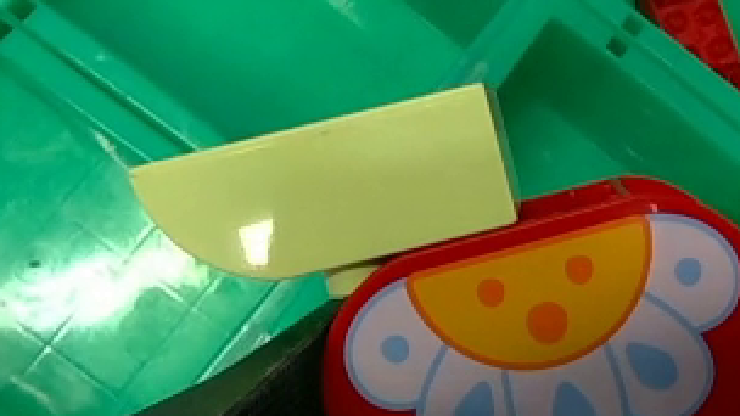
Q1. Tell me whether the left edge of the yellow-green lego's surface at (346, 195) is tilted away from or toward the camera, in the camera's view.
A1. away

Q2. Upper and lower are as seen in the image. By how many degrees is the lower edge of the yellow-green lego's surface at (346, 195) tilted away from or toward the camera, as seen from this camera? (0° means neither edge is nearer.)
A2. away by 9 degrees

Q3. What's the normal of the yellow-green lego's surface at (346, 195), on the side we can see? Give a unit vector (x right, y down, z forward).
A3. [-0.16, 0.16, -0.97]

